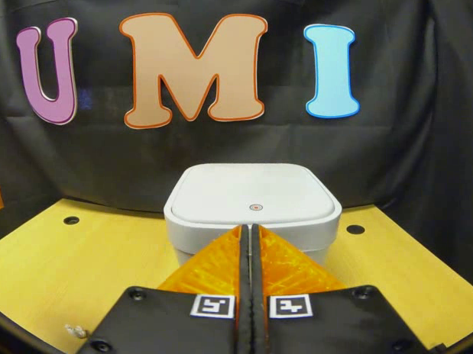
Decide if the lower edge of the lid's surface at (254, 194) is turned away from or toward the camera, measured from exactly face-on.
Toward
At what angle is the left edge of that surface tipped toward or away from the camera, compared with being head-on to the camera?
2° toward
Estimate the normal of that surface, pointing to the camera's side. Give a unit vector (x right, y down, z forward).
[-0.01, -0.91, -0.41]
